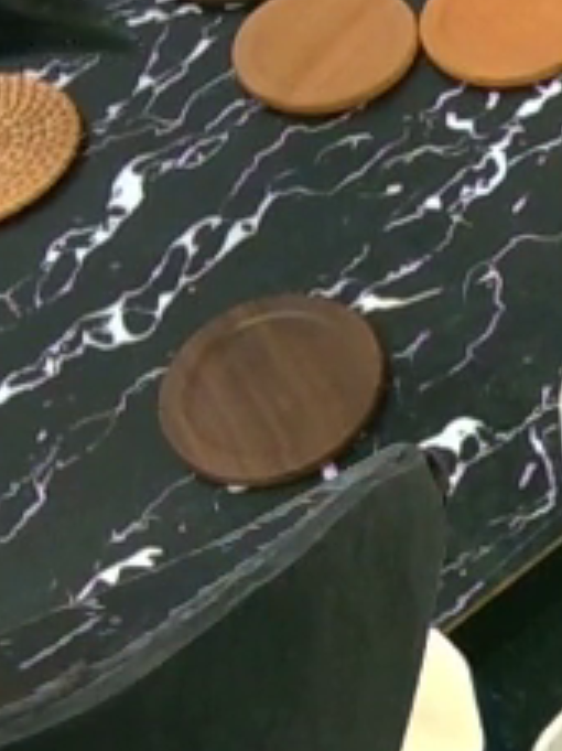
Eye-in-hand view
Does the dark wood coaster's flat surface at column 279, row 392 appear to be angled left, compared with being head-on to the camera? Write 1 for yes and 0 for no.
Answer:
1
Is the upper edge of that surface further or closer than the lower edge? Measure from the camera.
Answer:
further
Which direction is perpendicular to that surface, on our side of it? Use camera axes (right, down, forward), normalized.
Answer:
x=-0.32, y=-0.53, z=-0.79
